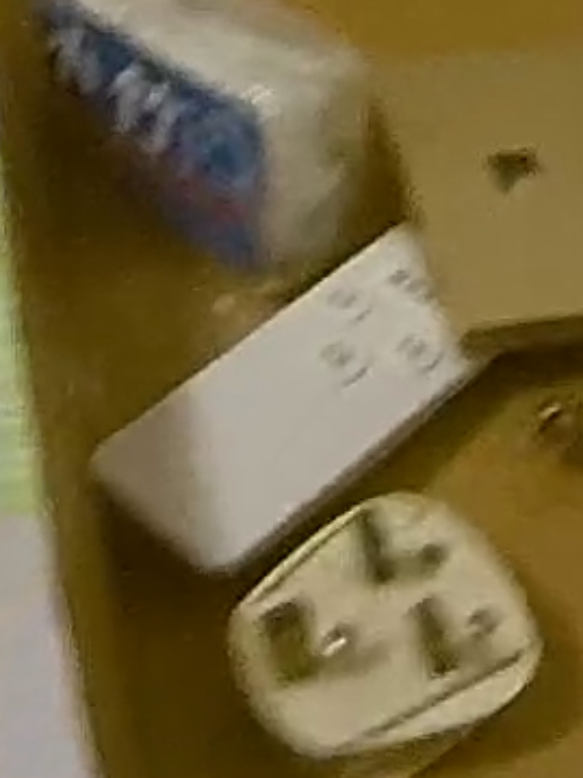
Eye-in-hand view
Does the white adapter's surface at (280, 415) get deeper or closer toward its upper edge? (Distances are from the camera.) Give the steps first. Normal (right, down, forward): (-0.03, -0.61, -0.79)
Result: deeper
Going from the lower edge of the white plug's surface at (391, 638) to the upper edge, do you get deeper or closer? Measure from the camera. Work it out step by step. Normal (right, down, forward): (-0.02, -0.53, -0.85)
Result: deeper
